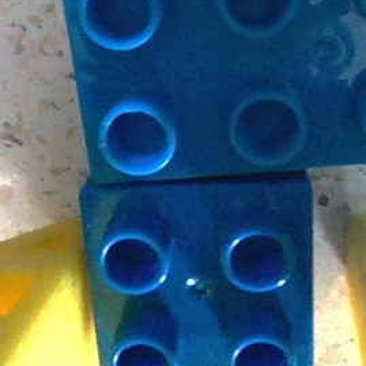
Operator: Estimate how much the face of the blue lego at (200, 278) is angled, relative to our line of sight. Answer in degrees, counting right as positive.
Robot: -2
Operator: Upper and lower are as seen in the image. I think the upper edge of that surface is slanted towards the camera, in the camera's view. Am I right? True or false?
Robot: True
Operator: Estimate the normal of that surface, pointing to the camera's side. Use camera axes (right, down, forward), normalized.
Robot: x=-0.06, y=0.42, z=-0.91
